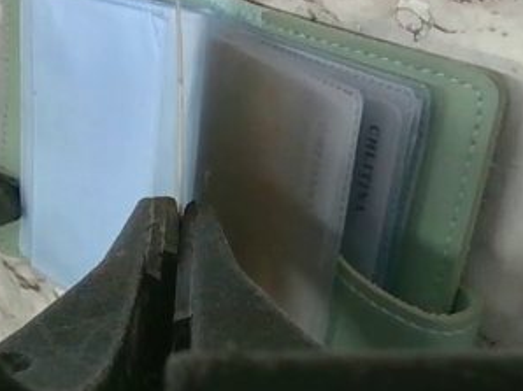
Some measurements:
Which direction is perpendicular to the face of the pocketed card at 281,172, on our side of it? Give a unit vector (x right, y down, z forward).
x=-0.75, y=0.13, z=-0.64
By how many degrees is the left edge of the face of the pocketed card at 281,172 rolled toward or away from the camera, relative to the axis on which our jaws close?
52° away
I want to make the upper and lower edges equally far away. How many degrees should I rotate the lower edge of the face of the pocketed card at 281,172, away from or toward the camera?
turn it 10° toward the camera
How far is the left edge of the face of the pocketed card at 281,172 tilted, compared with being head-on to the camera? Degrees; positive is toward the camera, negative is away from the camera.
-48
